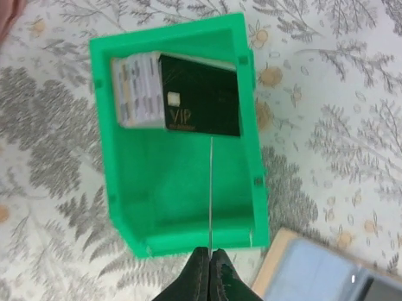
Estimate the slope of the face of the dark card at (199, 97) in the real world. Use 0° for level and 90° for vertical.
44°
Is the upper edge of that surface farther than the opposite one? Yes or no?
yes
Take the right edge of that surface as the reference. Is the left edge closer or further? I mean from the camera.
closer
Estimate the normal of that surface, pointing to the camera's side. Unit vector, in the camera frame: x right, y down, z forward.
[0.59, -0.14, -0.80]
